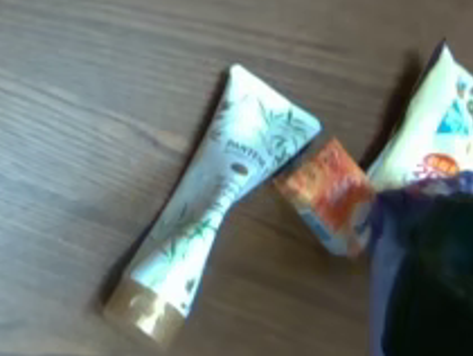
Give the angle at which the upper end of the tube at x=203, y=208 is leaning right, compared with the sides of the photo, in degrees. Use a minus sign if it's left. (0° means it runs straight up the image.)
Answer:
31
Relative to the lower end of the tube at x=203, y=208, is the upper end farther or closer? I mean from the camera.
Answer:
farther
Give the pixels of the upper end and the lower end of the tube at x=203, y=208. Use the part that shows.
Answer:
x=277, y=86 and x=127, y=331
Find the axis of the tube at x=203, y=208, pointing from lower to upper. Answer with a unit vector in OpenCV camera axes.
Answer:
x=0.46, y=-0.77, z=0.43
